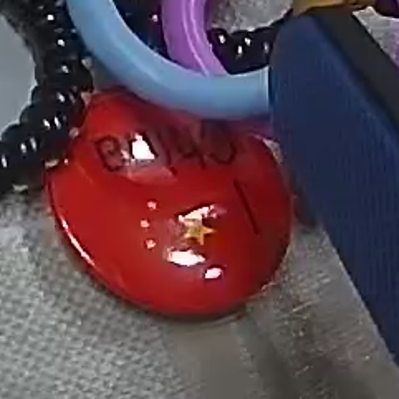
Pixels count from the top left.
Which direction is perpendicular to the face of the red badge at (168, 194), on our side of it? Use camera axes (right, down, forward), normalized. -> x=0.43, y=-0.41, z=-0.80
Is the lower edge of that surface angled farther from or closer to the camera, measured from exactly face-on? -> Closer.
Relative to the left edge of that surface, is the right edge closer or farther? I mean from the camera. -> Farther.
